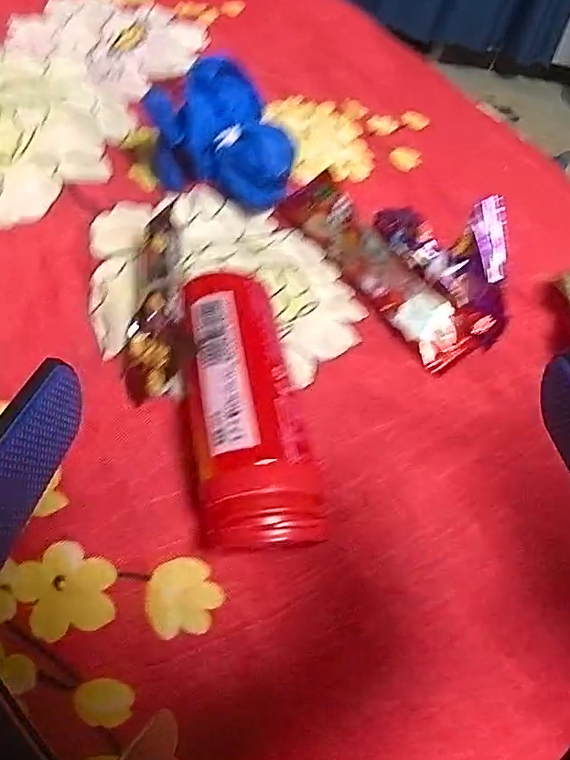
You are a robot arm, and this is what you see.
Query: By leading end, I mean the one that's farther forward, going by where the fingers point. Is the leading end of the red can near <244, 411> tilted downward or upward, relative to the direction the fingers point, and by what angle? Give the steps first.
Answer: Ends: upper <223, 271>; lower <269, 550>
Axis, lower to upper (right, down, forward): x=-0.17, y=-0.86, z=0.48
Fingers: x=0.02, y=-0.54, z=0.84
Result: Up by 29 degrees
